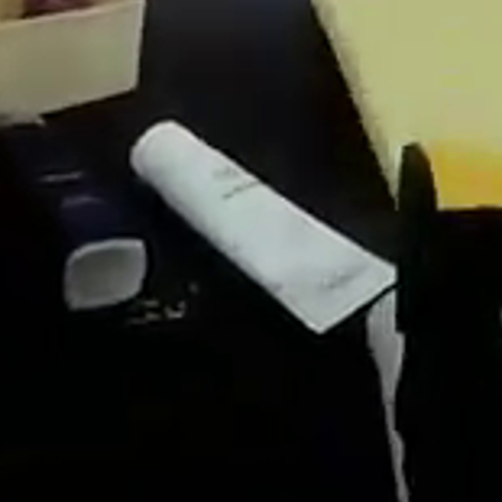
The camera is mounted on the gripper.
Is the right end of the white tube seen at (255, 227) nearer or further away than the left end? Nearer
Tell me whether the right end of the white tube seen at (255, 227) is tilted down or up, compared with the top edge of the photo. Down
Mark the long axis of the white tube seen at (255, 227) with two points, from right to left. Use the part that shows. (369, 311) and (144, 136)
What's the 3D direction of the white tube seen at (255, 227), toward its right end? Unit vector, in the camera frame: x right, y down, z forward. x=0.71, y=0.61, z=-0.36
